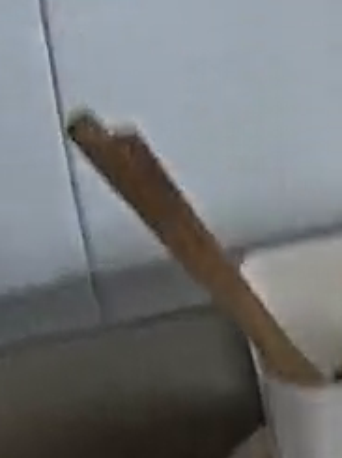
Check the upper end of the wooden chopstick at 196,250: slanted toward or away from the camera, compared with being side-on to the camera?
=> toward
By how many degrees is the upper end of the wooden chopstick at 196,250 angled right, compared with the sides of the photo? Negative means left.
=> -39
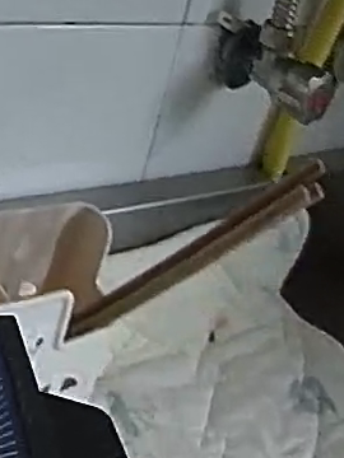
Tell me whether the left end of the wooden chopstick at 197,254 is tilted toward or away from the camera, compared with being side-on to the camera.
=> away
